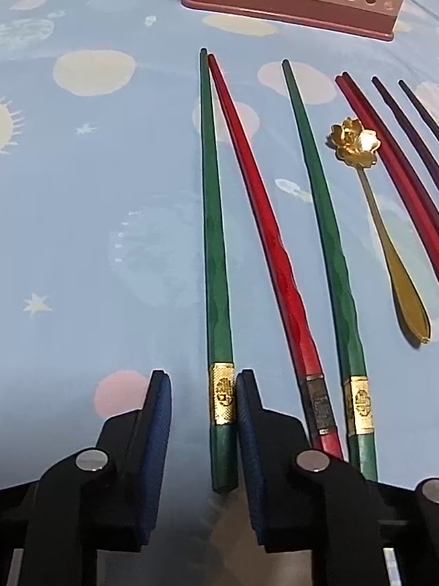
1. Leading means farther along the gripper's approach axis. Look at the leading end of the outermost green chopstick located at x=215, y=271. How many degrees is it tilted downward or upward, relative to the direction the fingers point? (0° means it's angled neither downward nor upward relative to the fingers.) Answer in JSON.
{"direction": "up", "degrees": 43}
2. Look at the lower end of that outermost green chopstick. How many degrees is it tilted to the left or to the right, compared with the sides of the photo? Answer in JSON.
{"direction": "right", "degrees": 3}
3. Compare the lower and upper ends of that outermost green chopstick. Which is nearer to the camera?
lower
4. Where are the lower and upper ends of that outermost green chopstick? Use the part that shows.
x=225, y=493 and x=202, y=49
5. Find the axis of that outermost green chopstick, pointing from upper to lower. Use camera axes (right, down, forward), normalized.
x=0.05, y=0.88, z=-0.48
